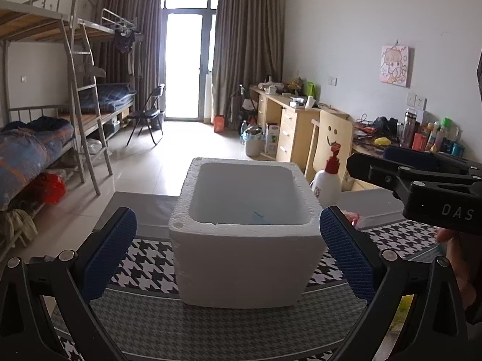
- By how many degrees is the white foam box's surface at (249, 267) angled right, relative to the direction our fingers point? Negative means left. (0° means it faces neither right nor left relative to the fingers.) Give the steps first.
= Normal (right, down, forward): (0.04, 0.50, -0.87)
Fingers: (-0.07, -0.42, 0.90)
Result: -1
